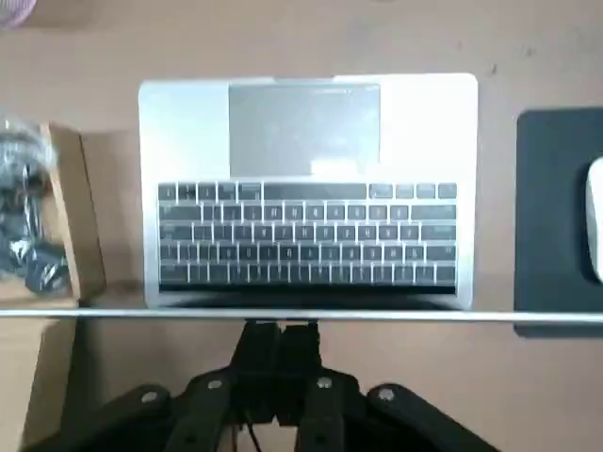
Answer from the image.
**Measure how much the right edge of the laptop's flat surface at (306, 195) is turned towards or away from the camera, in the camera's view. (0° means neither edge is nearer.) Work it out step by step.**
Normal (right, down, forward): (-0.07, 0.06, -1.00)
Result: 3° towards the camera

